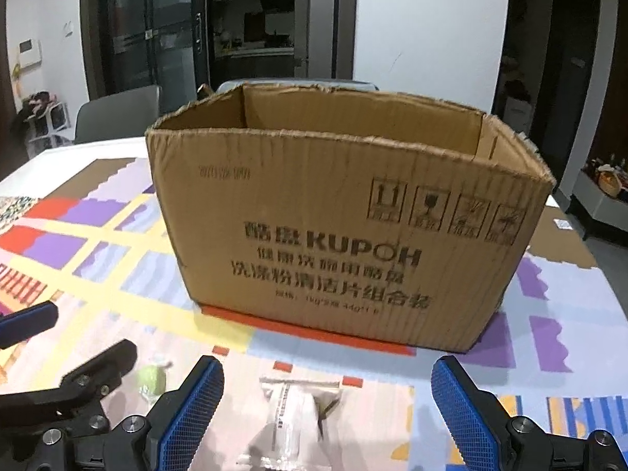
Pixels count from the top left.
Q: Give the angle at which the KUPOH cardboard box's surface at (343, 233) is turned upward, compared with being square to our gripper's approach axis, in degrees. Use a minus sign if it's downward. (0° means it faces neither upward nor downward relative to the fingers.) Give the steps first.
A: Normal (right, down, forward): [-0.25, 0.59, -0.77]
Fingers: [0.04, -0.15, 0.99]
Result: -28
